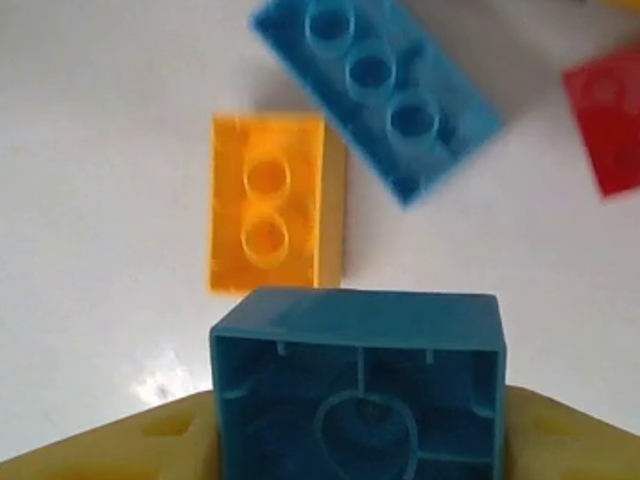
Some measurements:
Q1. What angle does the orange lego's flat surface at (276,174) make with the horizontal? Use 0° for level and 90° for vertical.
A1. 0 deg

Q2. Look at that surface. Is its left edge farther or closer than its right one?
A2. Farther

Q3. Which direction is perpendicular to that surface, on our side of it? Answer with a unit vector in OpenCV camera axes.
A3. [-0.32, 0.12, -0.94]

